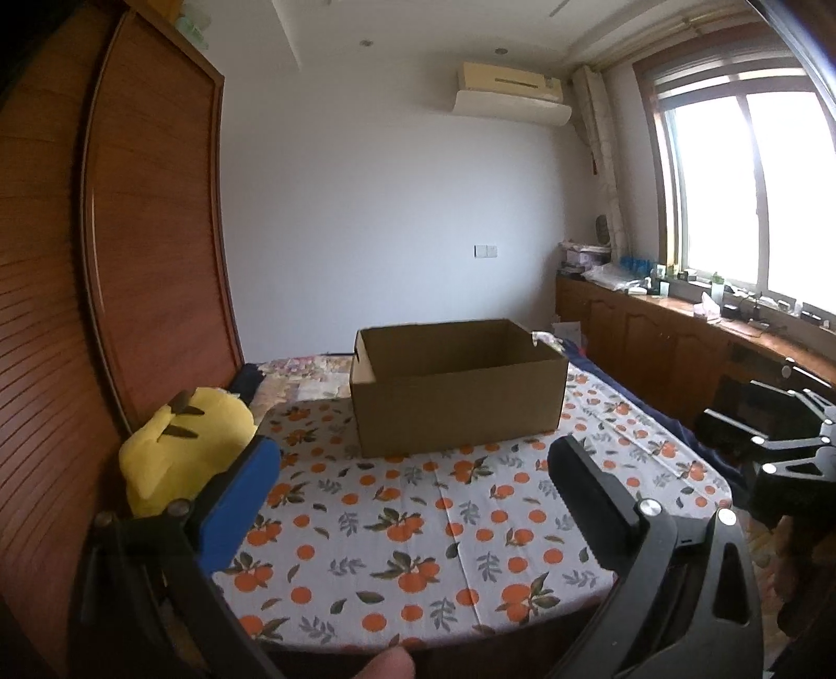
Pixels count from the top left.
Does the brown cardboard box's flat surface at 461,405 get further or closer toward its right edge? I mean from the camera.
further

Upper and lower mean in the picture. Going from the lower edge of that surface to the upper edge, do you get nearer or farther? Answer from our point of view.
nearer

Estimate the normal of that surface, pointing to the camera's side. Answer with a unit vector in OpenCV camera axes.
[0.15, 0.34, -0.93]

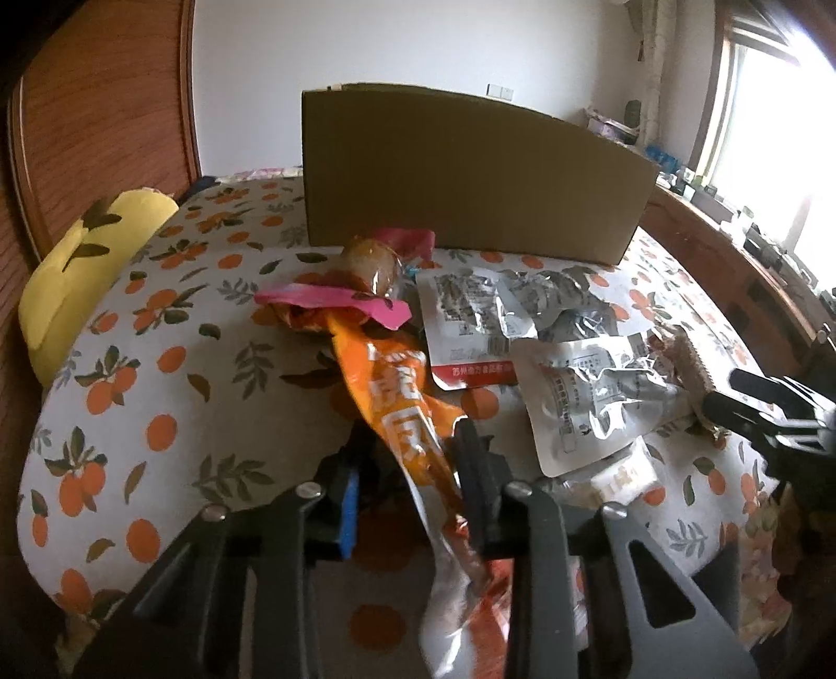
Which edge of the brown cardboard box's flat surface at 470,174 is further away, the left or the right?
right

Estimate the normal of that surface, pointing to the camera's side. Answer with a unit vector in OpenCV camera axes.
[0.13, 0.76, -0.64]

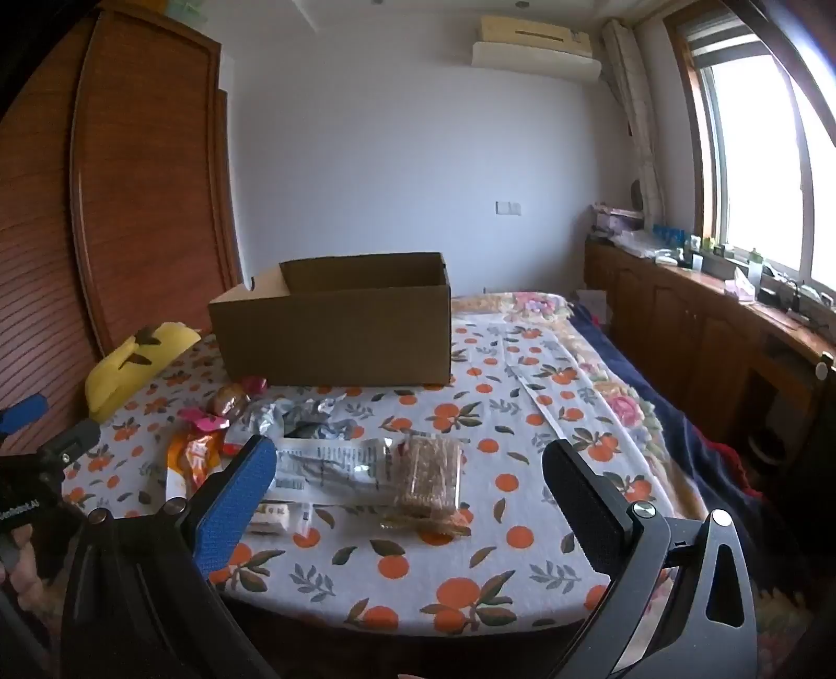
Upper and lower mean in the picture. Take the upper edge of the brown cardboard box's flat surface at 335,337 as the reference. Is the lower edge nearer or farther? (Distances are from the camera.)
farther

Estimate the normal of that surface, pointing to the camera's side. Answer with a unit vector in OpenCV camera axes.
[-0.01, 0.45, -0.89]

